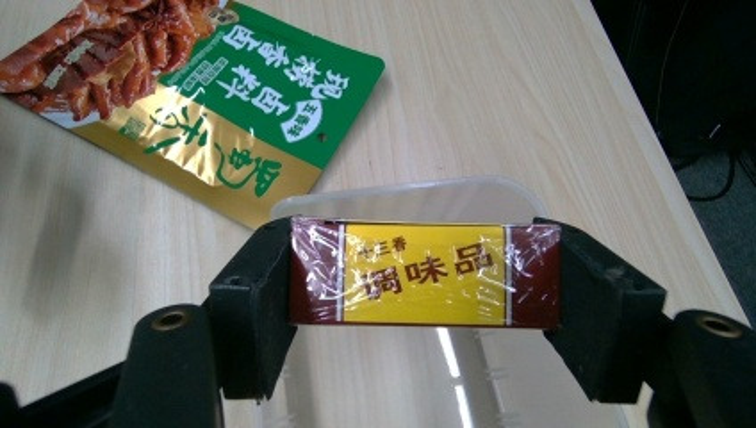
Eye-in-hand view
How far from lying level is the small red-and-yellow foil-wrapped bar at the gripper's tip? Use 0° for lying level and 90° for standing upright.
7 degrees
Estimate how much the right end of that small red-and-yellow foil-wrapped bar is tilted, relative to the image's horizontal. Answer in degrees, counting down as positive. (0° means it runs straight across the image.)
2
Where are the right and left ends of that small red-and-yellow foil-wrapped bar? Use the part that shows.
(562, 283) and (290, 271)
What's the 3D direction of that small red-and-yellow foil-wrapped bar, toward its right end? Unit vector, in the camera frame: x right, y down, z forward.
x=1.00, y=0.04, z=0.01
